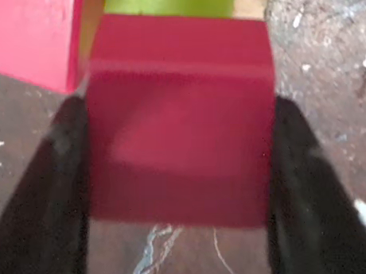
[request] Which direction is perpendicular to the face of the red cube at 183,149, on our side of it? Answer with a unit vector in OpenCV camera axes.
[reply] [-0.01, 0.62, -0.78]
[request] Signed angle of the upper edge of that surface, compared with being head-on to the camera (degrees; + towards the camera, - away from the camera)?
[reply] 39
